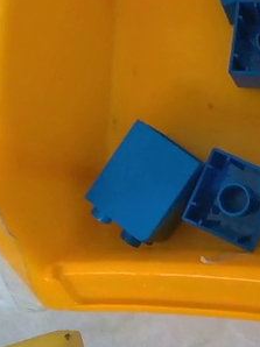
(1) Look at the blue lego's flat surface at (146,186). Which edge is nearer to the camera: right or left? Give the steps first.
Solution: Normal (right, down, forward): x=-0.35, y=-0.11, z=-0.93
Result: Right.
